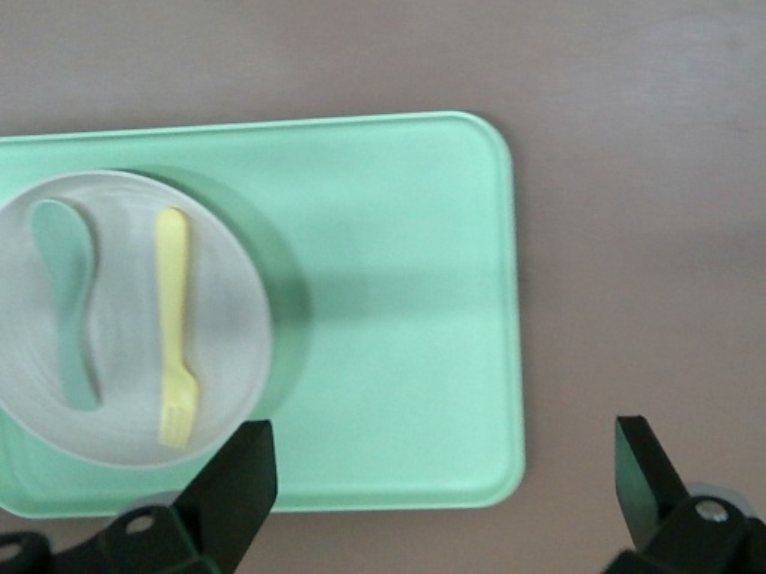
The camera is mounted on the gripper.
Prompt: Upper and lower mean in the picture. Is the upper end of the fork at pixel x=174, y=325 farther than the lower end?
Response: No

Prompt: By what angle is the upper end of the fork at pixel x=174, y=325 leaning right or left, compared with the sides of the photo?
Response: Left by 3°

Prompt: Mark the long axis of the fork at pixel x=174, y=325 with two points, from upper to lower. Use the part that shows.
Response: x=169, y=208 and x=180, y=448

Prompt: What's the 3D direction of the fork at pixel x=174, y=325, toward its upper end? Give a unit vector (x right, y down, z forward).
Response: [0.02, -0.95, -0.31]

